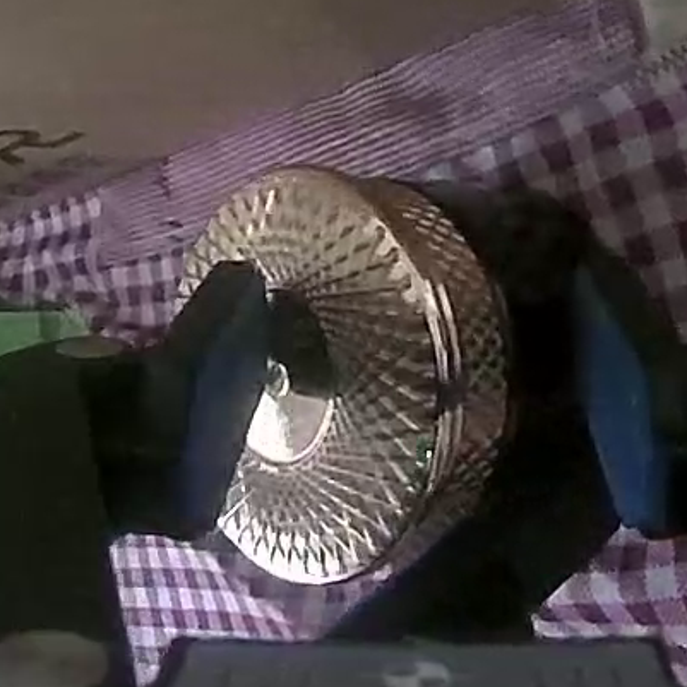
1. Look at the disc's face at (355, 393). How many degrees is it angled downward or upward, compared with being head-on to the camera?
Down by 2°
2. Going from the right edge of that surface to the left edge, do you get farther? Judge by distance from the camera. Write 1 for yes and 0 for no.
1
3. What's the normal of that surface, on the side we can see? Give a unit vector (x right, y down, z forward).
(-0.65, -0.01, -0.76)
